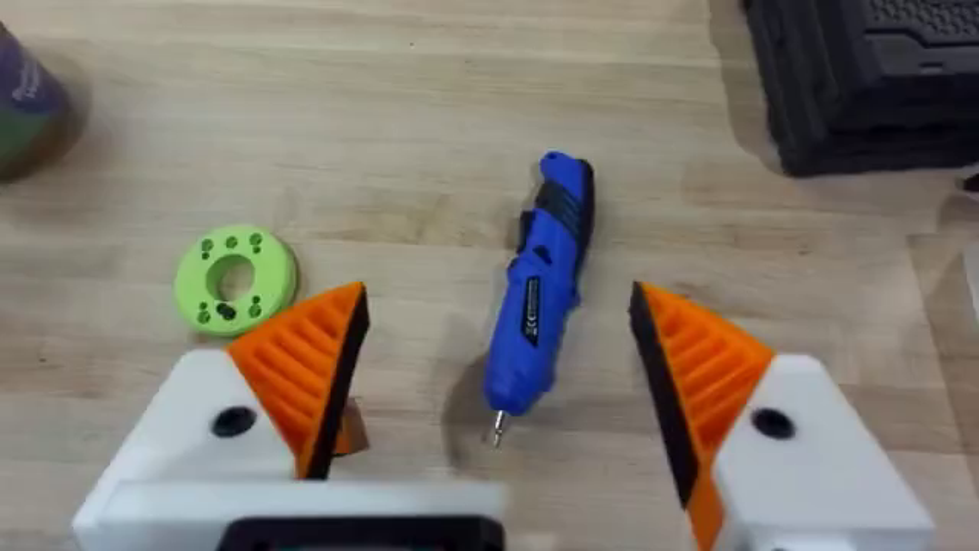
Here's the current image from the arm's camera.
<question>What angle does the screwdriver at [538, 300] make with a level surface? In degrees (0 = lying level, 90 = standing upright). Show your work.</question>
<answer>Ends: lower [499, 447]; upper [577, 156]
Axis, upper to lower (right, down, forward): x=-0.27, y=0.92, z=-0.29
Up: x=-0.02, y=-0.27, z=-0.96
Result: 2 deg</answer>
